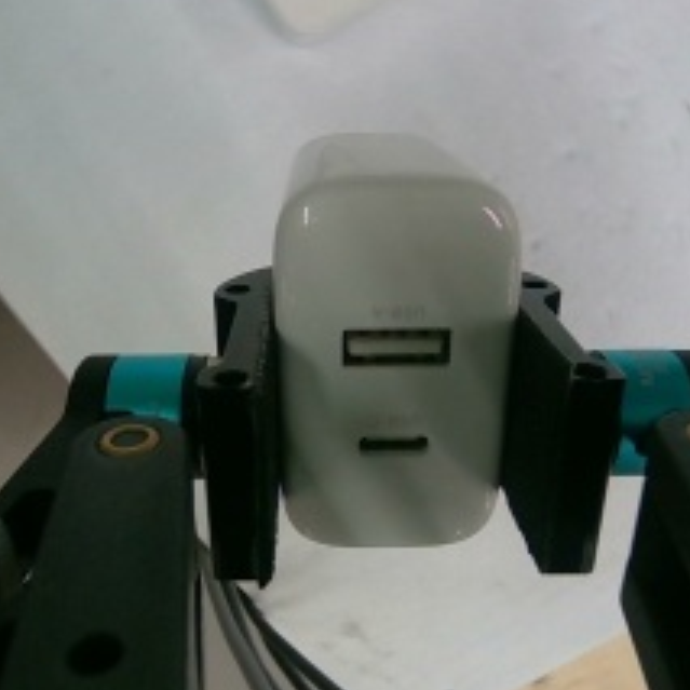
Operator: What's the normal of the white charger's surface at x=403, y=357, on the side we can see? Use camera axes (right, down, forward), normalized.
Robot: (0.05, 0.33, -0.94)
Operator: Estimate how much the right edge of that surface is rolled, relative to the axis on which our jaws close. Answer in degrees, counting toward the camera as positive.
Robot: 0
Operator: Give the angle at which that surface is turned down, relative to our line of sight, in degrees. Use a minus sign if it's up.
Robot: 20
